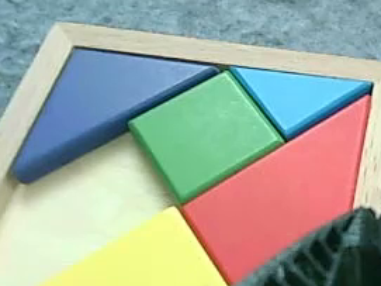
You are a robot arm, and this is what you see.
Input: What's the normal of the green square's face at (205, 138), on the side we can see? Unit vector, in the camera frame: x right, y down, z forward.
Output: x=-0.21, y=-0.53, z=-0.82
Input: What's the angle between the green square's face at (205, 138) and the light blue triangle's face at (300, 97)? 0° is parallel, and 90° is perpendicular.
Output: 2°
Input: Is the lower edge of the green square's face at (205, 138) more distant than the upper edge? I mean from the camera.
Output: No
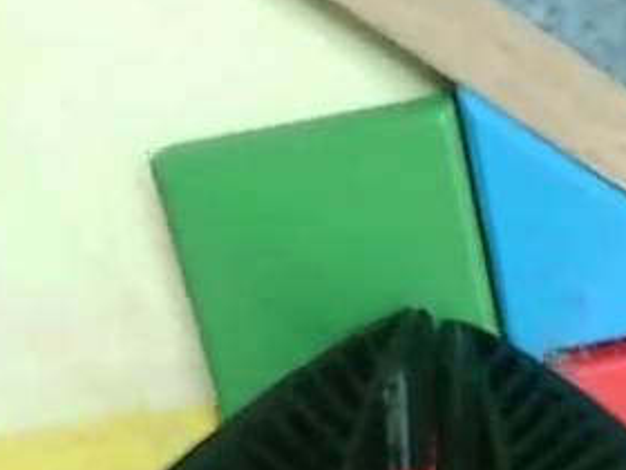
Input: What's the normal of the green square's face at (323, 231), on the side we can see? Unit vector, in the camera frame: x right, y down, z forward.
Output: x=-0.12, y=0.35, z=-0.93
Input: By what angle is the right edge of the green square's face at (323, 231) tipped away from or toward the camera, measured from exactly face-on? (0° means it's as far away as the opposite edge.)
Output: 7° toward
